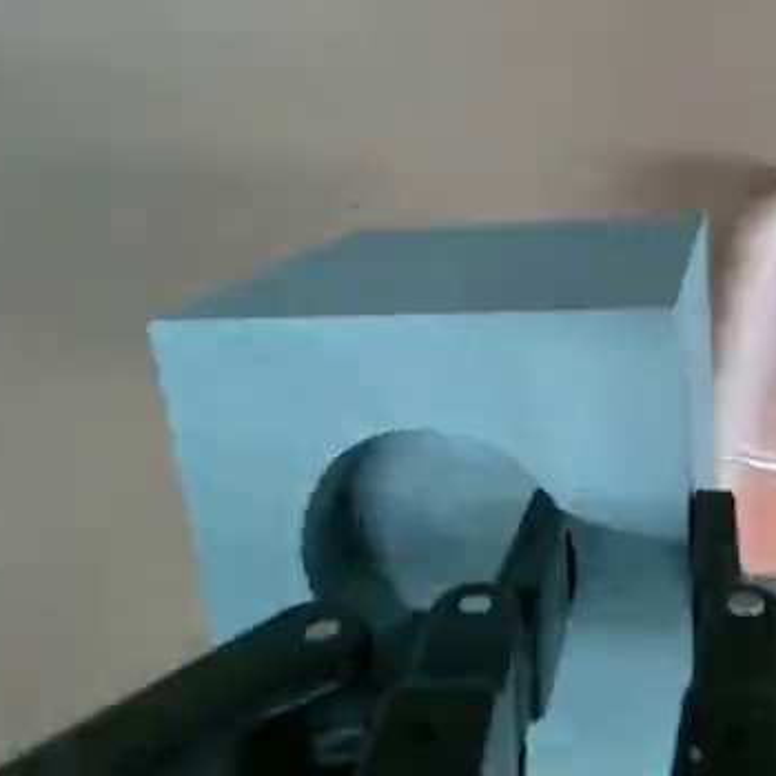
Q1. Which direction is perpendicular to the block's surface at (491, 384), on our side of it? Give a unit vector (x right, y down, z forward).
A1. [-0.40, 0.34, -0.85]

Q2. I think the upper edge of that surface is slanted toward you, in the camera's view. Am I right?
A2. Yes

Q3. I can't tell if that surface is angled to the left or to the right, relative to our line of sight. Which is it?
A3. Left

